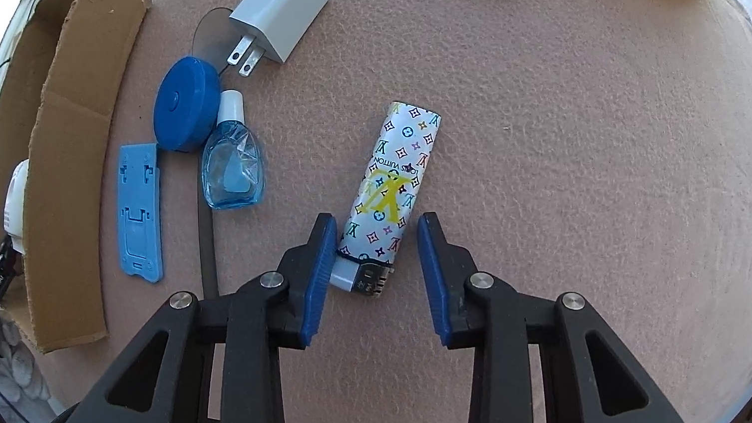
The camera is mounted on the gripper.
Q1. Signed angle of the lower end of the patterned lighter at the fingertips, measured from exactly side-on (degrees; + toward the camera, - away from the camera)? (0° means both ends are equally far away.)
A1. 7

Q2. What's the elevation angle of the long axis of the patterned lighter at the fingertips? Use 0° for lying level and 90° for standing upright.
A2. 4 degrees

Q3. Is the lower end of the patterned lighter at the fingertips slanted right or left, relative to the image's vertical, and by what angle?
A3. left by 19 degrees

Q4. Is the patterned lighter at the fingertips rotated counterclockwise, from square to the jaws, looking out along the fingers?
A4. no

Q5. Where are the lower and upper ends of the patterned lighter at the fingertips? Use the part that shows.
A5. column 352, row 293 and column 416, row 106

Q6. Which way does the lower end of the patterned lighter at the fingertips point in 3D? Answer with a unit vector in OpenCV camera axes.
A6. x=-0.33, y=0.94, z=-0.06

